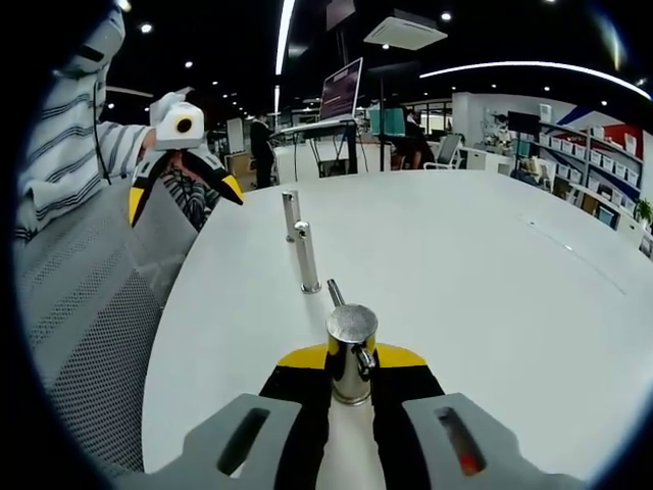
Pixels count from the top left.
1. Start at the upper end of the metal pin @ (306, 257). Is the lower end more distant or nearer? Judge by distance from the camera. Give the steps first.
Ends: lower (311, 293); upper (301, 220)
Axis, upper to lower (right, down, forward): x=0.06, y=0.86, z=0.51
Result: More distant
